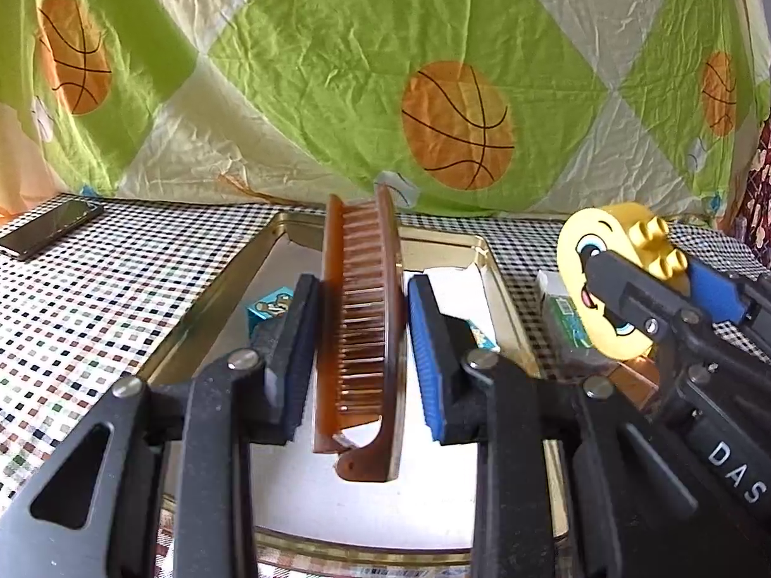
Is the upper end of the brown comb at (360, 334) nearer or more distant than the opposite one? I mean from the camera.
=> More distant.
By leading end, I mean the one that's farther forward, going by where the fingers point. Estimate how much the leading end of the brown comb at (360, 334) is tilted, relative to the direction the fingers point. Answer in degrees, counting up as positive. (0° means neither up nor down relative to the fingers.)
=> 39
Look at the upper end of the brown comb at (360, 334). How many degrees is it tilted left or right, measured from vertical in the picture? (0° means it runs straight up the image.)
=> 2° right.
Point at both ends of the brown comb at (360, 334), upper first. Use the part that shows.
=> (365, 185) and (355, 482)
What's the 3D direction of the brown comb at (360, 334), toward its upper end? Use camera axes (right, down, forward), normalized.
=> x=0.00, y=-0.94, z=0.35
